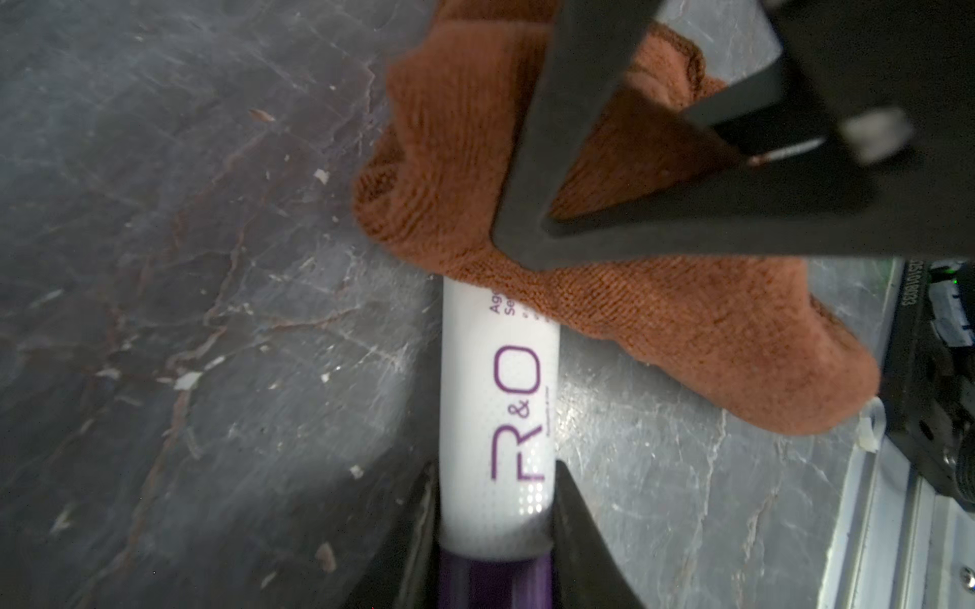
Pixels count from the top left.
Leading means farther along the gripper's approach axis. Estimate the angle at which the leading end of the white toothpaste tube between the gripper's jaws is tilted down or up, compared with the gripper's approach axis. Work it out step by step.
Ends: upper (492,277); lower (501,561)
Axis, lower to upper (right, down, forward): (-0.02, -0.93, 0.38)
Fingers: (0.00, -0.47, 0.88)
Result: 40° up
